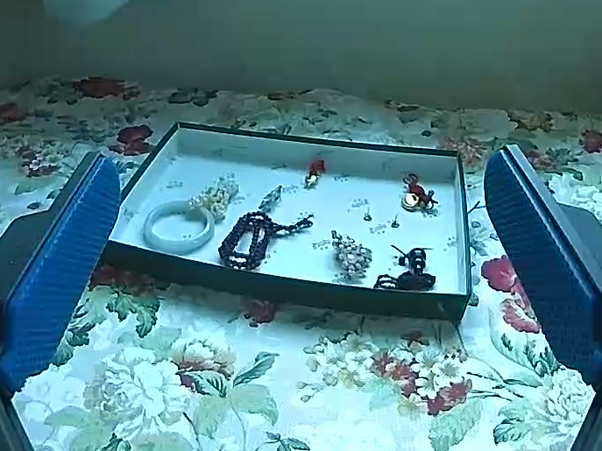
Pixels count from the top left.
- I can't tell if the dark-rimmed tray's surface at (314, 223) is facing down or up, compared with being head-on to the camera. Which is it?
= up
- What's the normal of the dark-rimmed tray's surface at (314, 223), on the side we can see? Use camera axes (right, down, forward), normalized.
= x=0.00, y=-0.73, z=-0.68
